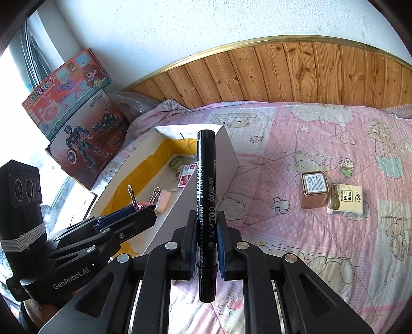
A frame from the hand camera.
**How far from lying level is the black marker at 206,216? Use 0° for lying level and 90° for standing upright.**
27 degrees

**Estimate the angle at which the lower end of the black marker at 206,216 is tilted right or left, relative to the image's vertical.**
0 degrees

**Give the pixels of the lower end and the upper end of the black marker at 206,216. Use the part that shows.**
206,302 and 206,129

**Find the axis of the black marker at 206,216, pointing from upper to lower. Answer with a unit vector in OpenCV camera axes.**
x=0.00, y=0.97, z=-0.22

